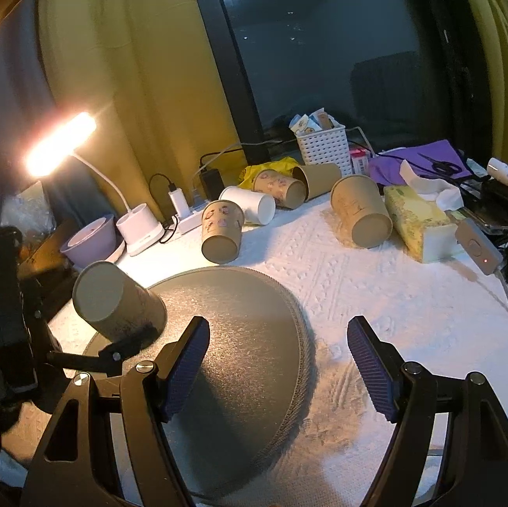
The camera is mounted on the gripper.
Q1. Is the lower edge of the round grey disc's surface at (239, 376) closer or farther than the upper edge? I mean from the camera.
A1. closer

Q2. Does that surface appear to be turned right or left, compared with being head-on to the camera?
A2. left

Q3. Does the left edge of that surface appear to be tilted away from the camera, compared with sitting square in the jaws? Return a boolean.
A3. true

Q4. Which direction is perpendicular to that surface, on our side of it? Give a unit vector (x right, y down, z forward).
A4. (-0.32, -0.79, -0.53)

